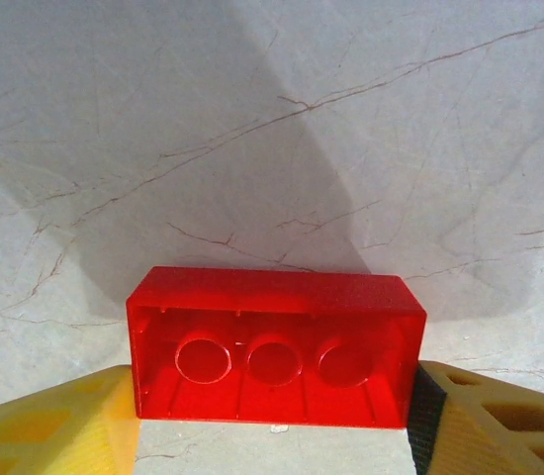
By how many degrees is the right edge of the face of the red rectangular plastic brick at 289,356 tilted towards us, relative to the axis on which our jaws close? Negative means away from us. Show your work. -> Normal (right, down, forward): [-0.03, 0.16, -0.99]
Line between the fingertips: [1.00, -0.01, 0.00]
Result: 2
